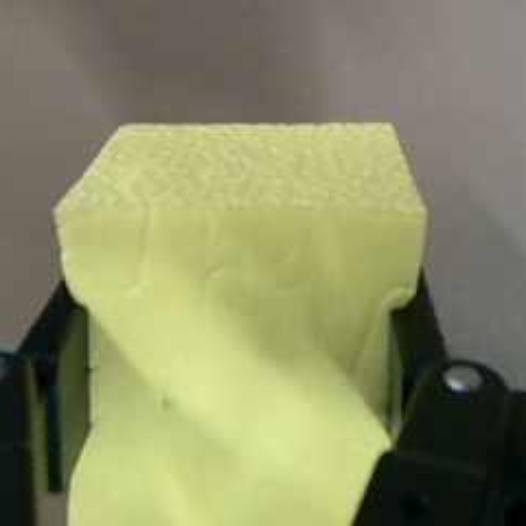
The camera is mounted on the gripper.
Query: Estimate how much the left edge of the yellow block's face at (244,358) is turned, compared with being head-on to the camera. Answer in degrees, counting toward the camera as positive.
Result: -3
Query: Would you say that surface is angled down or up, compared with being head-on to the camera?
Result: down
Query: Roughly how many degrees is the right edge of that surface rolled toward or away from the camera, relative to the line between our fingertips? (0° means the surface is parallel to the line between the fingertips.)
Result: away from the camera by 1°
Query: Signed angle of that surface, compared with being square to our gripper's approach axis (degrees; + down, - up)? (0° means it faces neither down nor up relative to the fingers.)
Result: 0
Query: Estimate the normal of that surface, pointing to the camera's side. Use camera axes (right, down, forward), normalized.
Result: (-0.03, 0.36, -0.93)
